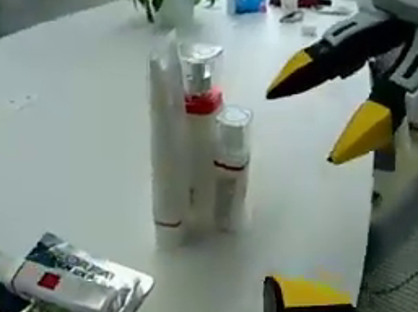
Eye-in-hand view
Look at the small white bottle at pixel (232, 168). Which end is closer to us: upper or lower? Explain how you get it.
Ends: upper (234, 106); lower (227, 231)
Axis, lower to upper (right, down, forward): x=0.00, y=-0.83, z=-0.56
Result: Upper
